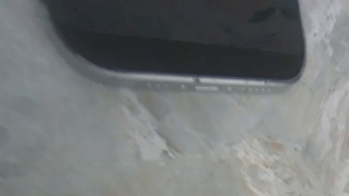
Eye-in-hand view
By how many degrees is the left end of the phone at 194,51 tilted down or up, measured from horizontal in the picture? 1 degree up
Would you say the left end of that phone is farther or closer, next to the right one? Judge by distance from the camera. closer
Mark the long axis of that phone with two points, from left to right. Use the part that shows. 60,49 and 305,53
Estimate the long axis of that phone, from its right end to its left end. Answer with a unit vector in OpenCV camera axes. (-0.96, 0.15, -0.22)
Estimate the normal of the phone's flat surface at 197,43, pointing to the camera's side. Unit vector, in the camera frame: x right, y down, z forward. (0.18, -0.29, -0.94)
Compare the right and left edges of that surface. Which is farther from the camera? right
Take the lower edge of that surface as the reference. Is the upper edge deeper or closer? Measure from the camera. deeper
